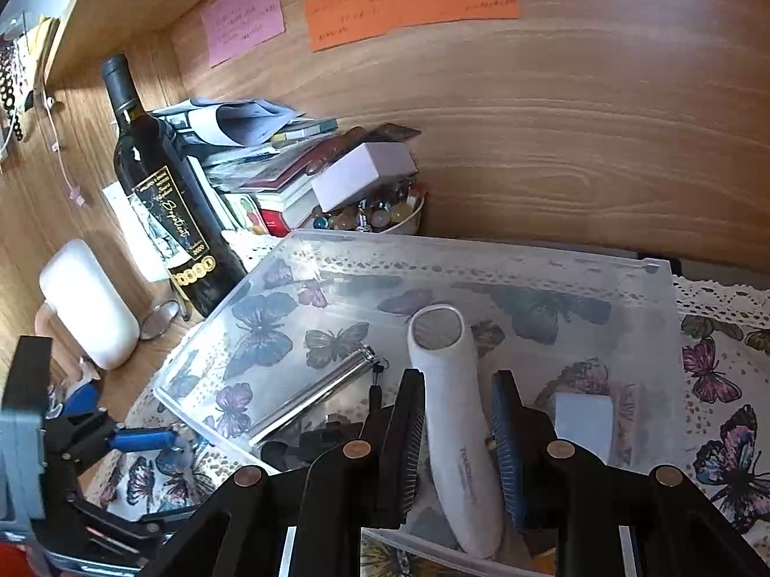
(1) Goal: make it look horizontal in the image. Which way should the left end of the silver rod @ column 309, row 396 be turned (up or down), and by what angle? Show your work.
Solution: Ends: left column 246, row 441; right column 374, row 352
Result: turn it 35° up
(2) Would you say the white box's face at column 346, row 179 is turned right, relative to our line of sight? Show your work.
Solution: Normal (right, down, forward): (-0.45, 0.46, -0.76)
Result: no
